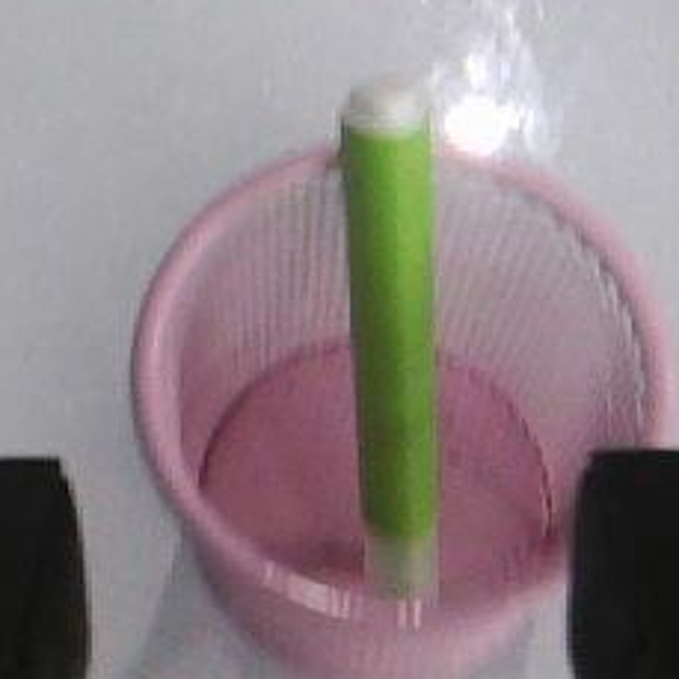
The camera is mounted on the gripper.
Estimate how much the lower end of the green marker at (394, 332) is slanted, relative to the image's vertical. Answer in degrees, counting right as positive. 2
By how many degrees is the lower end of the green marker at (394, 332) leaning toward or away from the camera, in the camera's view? 44 deg away.
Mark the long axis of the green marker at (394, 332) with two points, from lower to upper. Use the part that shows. (403, 597) and (385, 78)
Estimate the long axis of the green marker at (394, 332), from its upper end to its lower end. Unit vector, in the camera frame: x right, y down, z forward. x=0.05, y=0.74, z=0.67
